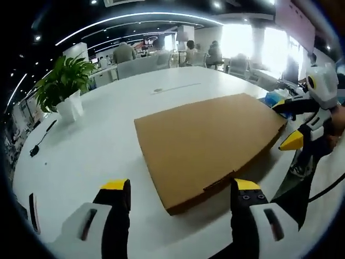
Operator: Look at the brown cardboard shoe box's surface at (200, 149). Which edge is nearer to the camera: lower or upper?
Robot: lower
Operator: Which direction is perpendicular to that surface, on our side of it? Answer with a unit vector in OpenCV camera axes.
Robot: x=-0.07, y=-0.74, z=-0.67
